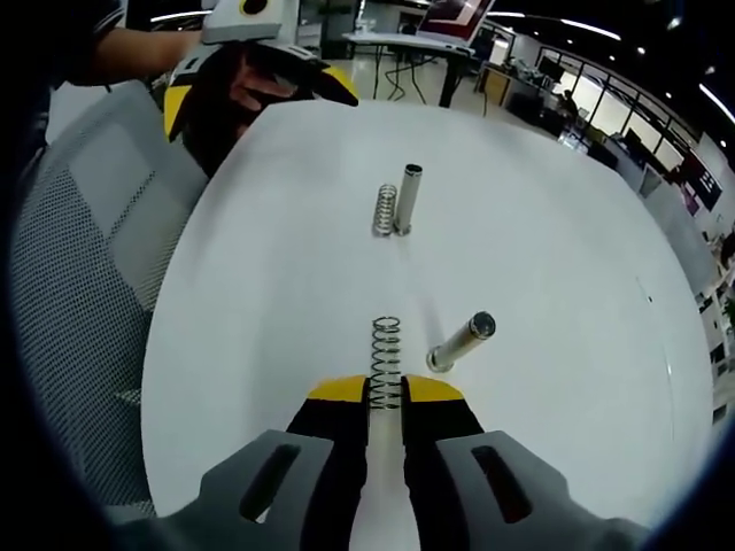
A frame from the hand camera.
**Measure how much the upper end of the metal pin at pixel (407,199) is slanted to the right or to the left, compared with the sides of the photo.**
12 degrees right.

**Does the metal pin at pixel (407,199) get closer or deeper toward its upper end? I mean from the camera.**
Closer.

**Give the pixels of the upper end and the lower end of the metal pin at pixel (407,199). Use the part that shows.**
(414,164) and (399,234)

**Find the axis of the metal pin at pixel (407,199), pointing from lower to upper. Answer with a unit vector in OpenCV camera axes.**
x=0.05, y=-0.53, z=-0.84

